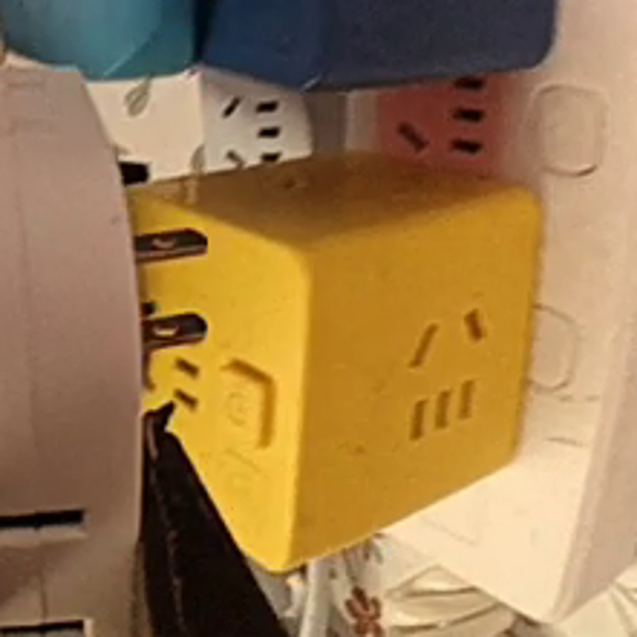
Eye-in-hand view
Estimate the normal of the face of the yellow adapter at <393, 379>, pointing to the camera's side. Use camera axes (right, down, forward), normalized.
[0.65, 0.29, -0.70]

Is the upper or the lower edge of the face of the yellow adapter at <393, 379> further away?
lower

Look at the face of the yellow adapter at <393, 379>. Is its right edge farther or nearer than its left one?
farther

